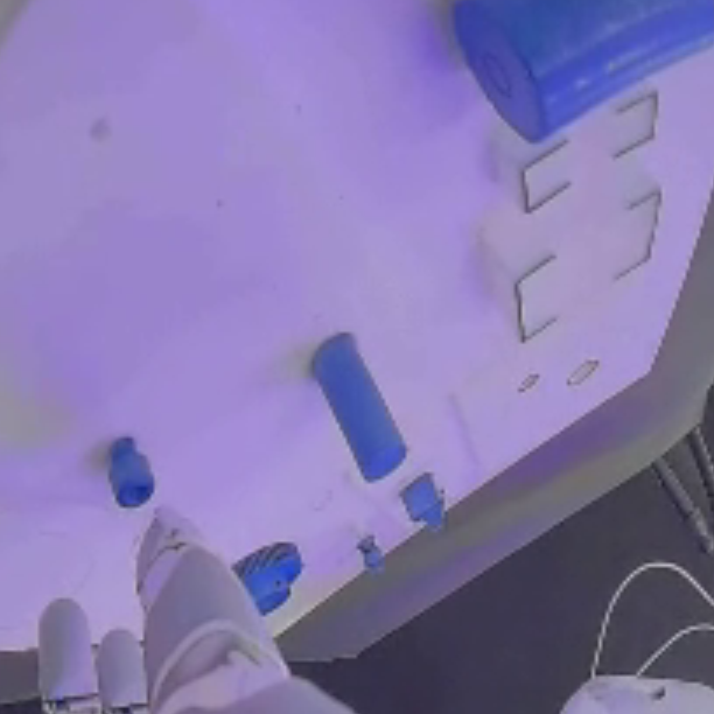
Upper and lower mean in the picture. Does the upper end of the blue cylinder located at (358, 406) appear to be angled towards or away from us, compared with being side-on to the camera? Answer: away
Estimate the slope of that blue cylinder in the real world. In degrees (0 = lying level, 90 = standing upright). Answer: 81°
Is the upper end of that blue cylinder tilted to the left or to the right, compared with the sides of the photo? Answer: left
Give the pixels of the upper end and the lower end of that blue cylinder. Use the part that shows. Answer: (325, 341) and (388, 472)
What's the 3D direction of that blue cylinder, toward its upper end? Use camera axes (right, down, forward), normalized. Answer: [-0.41, -0.65, 0.64]
